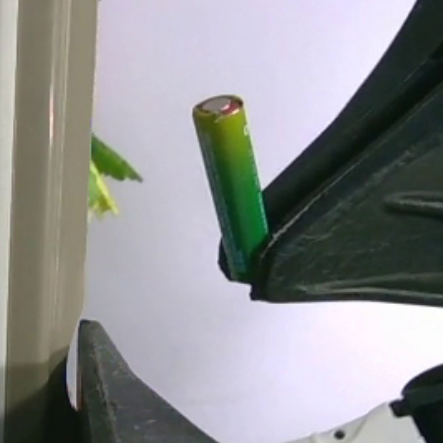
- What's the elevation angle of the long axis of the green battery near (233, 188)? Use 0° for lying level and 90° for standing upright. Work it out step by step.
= Ends: lower (249, 278); upper (217, 96)
Axis, upper to lower (right, down, forward): [0.16, 0.83, 0.53]
Up: [0.96, -0.26, 0.08]
Result: 1 degree
